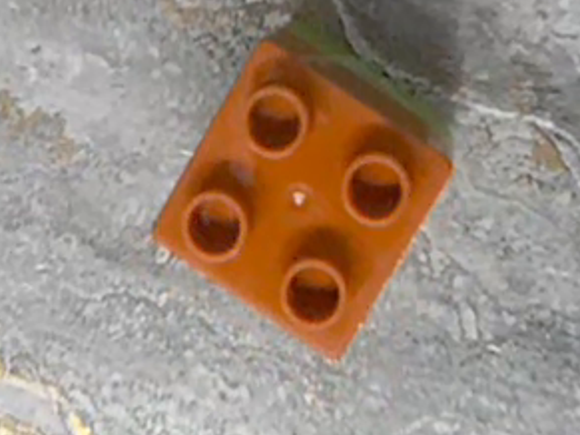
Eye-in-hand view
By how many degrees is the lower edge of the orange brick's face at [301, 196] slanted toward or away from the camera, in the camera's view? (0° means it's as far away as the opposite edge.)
Away by 9°
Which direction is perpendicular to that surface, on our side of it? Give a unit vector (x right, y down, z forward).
(-0.11, 0.17, -0.98)
